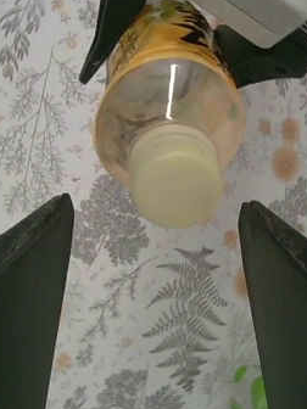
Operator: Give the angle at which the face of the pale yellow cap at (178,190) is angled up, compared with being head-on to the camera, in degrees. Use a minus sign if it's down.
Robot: -31
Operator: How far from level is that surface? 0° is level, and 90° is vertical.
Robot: 33 degrees
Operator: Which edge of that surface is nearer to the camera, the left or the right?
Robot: the left edge
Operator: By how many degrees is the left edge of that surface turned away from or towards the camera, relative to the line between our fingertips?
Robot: towards the camera by 7 degrees
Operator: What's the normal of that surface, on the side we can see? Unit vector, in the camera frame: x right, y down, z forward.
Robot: x=0.10, y=0.53, z=-0.84
